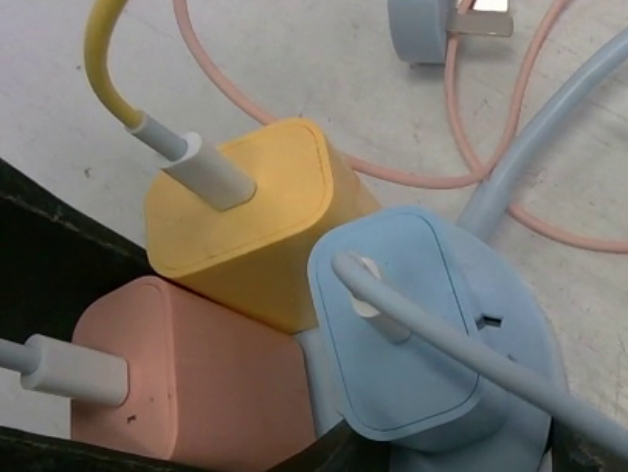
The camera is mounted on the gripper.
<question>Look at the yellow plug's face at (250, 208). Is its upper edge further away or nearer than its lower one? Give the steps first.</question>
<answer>Normal (right, down, forward): [-0.48, -0.37, -0.80]
Result: further away</answer>
